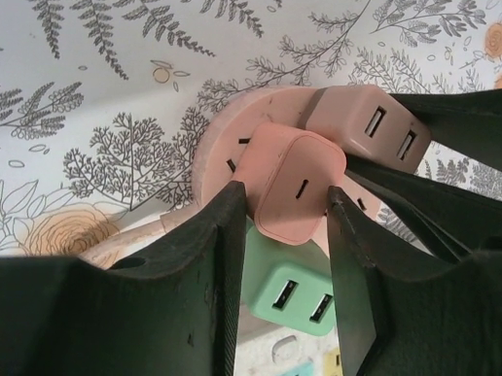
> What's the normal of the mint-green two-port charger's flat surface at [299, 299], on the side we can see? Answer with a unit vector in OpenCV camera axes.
(0.22, 0.36, -0.91)
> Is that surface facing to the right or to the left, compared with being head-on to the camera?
right
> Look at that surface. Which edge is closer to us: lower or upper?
upper
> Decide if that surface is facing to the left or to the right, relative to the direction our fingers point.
right
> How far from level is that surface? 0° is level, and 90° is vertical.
12°
